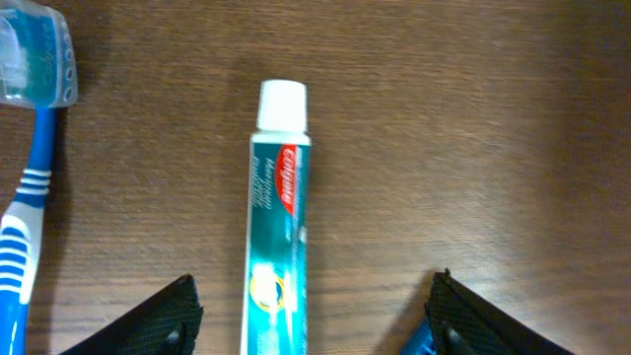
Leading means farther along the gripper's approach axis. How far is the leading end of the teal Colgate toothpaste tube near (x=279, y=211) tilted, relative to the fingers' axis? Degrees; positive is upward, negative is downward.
67

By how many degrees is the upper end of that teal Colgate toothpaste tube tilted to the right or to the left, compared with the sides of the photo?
Right by 3°.

